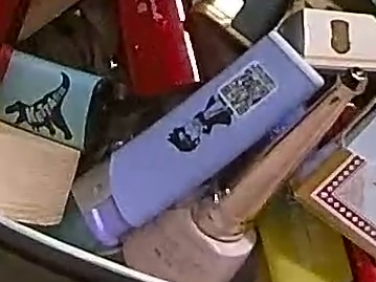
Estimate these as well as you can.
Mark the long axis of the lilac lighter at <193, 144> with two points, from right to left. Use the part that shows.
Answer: <300, 56> and <81, 224>
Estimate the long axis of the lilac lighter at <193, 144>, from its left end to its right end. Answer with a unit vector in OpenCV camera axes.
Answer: x=0.75, y=-0.64, z=-0.19
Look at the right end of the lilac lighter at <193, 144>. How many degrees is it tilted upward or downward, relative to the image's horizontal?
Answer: Up by 38°.
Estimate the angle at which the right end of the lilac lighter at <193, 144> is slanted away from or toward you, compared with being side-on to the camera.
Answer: Toward by 11°.
